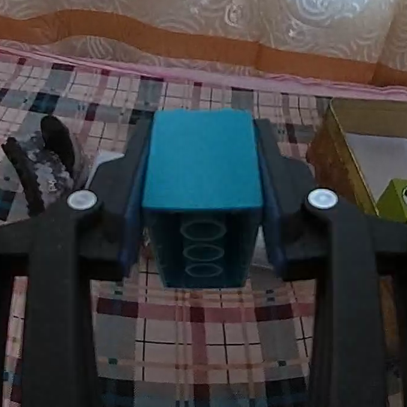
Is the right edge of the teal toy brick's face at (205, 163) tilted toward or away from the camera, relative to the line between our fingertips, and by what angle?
toward by 3°
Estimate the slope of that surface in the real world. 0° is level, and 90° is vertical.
12°
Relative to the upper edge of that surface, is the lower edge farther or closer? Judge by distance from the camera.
closer
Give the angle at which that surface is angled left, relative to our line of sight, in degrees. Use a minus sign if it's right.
3
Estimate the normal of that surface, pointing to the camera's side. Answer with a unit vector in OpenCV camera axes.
[-0.04, -0.52, -0.85]
